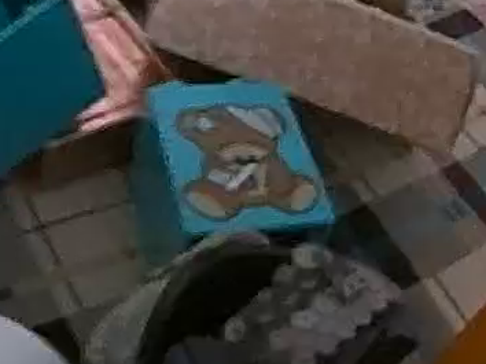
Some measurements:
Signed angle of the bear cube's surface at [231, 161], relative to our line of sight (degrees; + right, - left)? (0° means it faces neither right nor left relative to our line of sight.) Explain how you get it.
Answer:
Normal (right, down, forward): [0.24, -0.60, -0.76]
Result: 17
